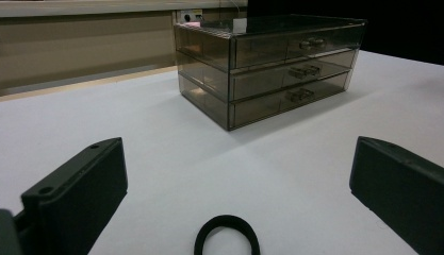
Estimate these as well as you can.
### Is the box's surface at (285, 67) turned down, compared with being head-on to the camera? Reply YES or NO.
YES

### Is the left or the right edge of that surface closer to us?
left

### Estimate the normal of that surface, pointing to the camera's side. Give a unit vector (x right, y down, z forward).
x=0.55, y=0.41, z=-0.73

